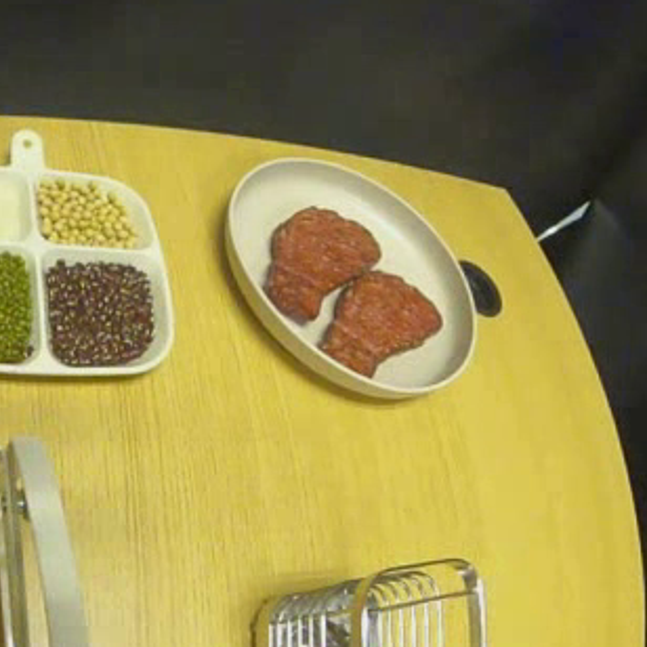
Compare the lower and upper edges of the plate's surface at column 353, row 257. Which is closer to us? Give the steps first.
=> Normal (right, down, forward): x=0.49, y=-0.52, z=-0.69
Result: The lower edge.
